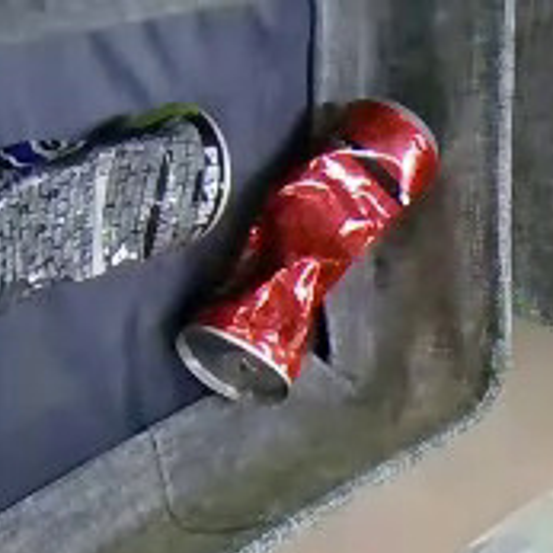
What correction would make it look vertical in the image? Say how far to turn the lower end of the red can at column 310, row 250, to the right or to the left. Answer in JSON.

{"turn": "right", "degrees": 35}

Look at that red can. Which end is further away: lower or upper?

The upper end.

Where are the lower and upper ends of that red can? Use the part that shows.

column 215, row 392 and column 412, row 114

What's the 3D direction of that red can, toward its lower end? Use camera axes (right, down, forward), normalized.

[-0.51, 0.74, -0.44]

